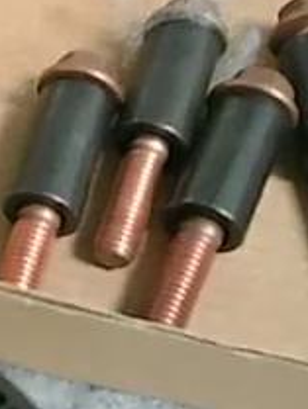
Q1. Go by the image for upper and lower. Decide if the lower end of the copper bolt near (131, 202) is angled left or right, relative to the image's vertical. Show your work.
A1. Ends: lower (107, 268); upper (154, 136)
Result: Left

